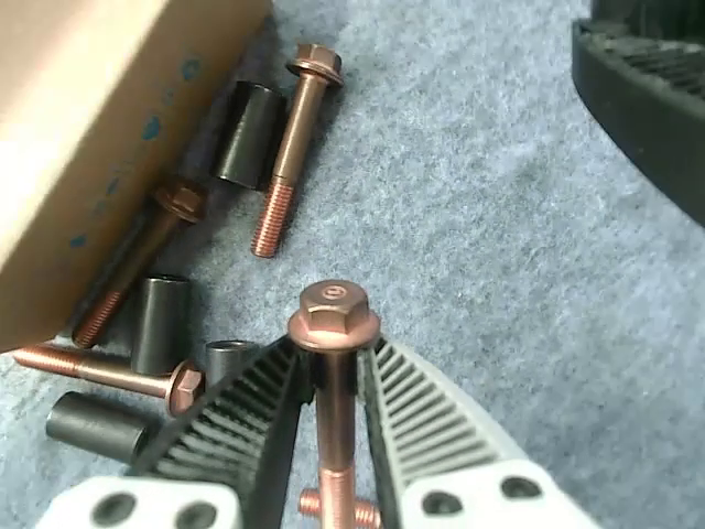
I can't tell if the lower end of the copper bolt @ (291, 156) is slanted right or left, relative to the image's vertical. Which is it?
Left

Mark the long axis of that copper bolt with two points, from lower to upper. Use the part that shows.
(262, 257) and (322, 46)

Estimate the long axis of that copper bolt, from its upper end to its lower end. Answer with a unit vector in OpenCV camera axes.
(-0.30, 0.94, 0.14)

